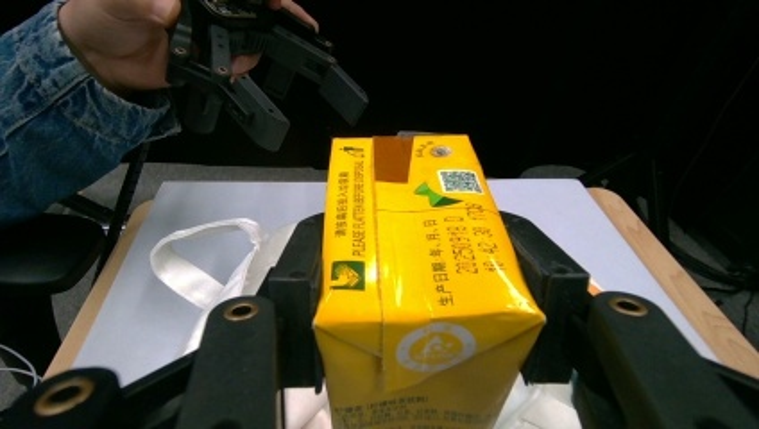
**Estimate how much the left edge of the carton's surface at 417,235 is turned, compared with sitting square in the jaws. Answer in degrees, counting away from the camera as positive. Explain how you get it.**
Normal (right, down, forward): x=0.00, y=-0.73, z=-0.69
Line between the fingertips: x=1.00, y=0.01, z=0.01
Result: 1

